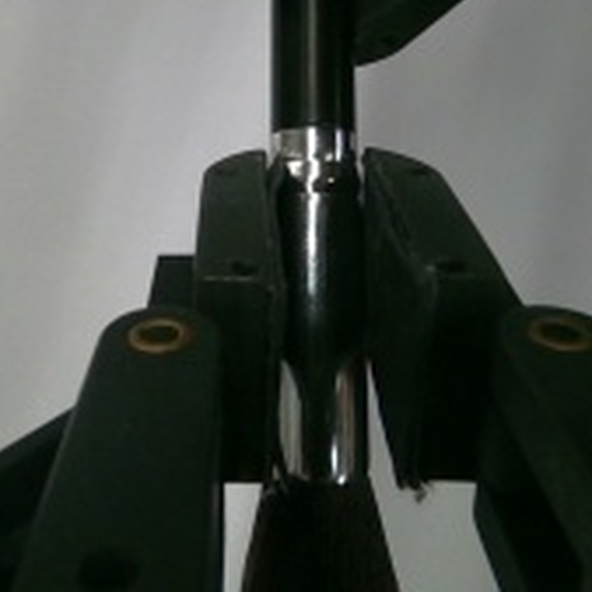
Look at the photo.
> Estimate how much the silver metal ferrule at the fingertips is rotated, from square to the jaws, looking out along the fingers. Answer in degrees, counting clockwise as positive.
0
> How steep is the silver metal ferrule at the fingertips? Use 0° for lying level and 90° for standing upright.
9 deg.
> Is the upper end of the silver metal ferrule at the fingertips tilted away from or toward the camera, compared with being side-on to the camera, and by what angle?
5 deg toward.
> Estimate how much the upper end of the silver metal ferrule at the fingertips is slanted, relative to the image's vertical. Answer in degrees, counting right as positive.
0
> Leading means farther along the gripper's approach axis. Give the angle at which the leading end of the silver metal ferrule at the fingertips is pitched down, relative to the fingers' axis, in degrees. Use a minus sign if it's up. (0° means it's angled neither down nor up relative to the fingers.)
-68
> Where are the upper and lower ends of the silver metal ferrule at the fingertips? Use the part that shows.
(320, 128) and (322, 481)
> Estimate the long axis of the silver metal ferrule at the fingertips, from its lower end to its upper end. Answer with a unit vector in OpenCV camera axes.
x=0.00, y=-1.00, z=-0.08
